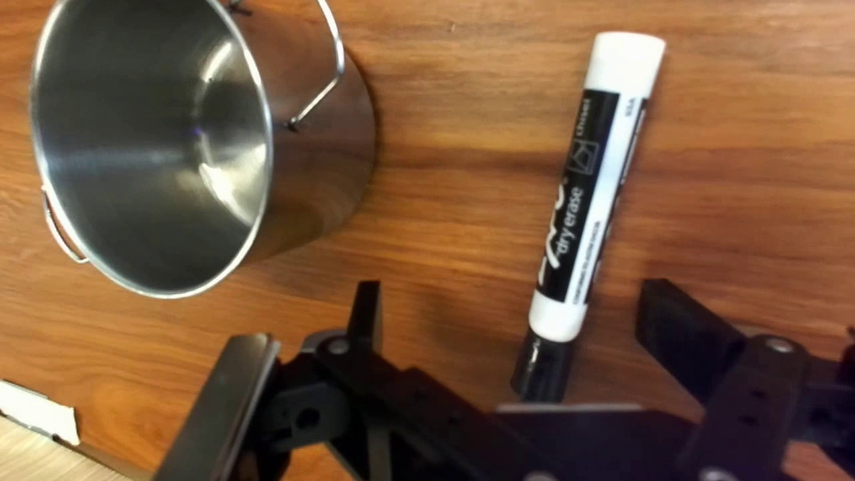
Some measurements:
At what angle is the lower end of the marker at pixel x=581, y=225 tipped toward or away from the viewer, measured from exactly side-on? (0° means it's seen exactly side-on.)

Away from the viewer by 14°

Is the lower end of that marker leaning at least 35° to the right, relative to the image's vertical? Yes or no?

No

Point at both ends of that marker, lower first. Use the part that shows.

x=531, y=403 and x=634, y=33

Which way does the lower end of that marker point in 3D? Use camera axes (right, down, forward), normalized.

x=-0.17, y=0.94, z=0.30

